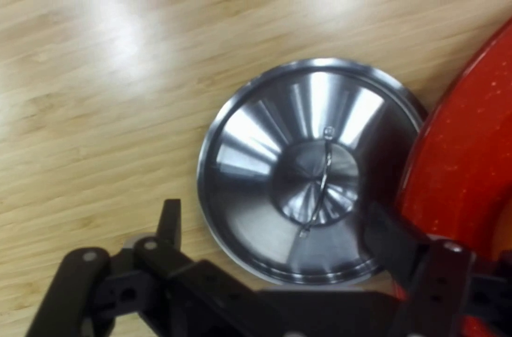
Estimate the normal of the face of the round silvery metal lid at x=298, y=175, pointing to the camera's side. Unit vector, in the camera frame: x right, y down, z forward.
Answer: x=0.07, y=0.26, z=-0.96
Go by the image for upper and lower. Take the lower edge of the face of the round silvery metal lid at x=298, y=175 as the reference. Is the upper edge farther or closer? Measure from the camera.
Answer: Closer
